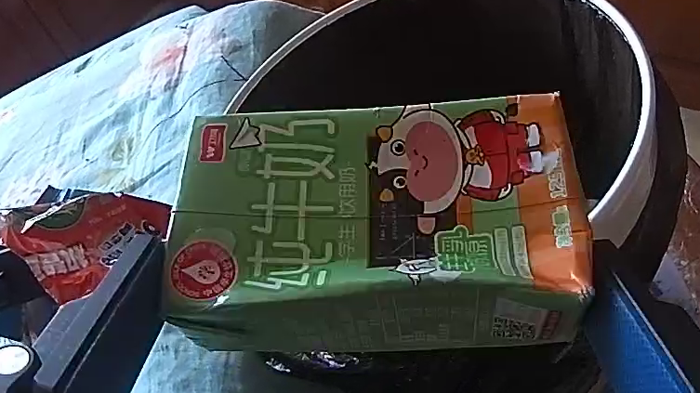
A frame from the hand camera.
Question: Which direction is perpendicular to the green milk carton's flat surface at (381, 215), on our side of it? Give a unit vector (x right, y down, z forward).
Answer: (-0.13, -0.42, -0.90)

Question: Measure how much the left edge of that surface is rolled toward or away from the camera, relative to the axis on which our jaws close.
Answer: away by 6 degrees

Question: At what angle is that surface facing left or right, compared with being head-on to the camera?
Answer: left by 5 degrees

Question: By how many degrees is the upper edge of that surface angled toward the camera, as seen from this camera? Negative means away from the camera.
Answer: -23

